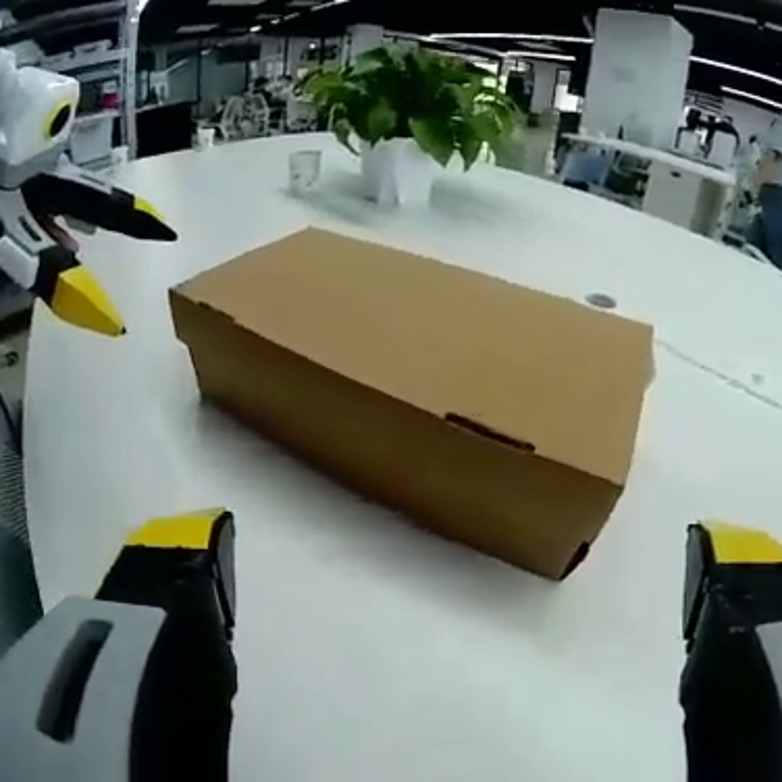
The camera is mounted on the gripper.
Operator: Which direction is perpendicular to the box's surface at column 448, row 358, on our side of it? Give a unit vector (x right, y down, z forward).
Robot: (0.02, -0.77, -0.64)
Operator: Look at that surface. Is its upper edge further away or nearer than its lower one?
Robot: further away
